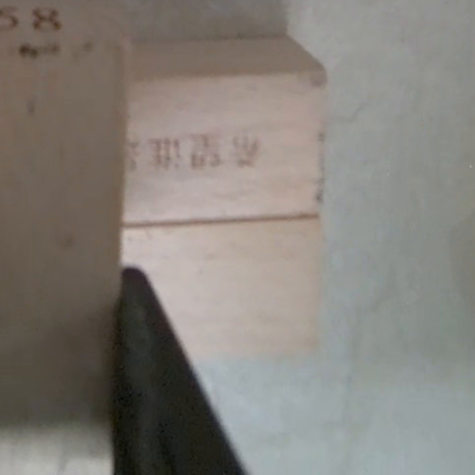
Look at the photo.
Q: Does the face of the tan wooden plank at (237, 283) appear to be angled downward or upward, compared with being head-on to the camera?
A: Down.
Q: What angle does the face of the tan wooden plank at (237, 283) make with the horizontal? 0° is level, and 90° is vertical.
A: 1 degree.
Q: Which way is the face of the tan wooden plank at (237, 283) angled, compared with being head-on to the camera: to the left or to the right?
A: Right.
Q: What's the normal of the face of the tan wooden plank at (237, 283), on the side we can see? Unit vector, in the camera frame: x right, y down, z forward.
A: [0.30, 0.57, -0.77]
